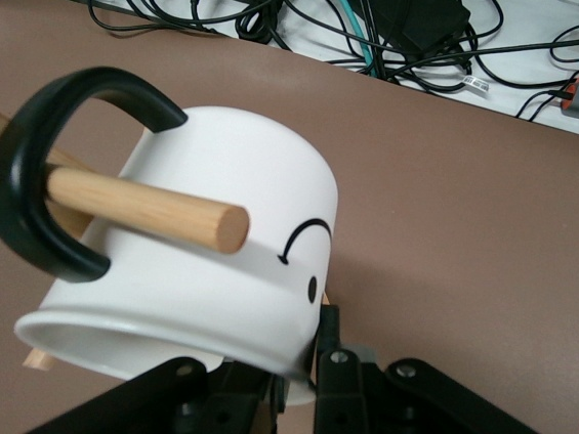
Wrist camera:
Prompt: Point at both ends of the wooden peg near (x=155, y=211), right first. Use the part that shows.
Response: (x=246, y=236) and (x=46, y=181)

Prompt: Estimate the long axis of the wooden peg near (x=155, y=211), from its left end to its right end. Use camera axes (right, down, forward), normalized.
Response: x=0.90, y=0.23, z=-0.37

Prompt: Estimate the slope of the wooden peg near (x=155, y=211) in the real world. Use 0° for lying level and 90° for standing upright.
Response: 12°

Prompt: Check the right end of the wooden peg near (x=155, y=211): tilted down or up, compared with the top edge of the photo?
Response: down

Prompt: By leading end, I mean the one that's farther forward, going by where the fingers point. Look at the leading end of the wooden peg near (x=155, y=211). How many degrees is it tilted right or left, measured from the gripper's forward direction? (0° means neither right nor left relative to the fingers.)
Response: left by 72°

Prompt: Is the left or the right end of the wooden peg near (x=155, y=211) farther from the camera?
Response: the left end

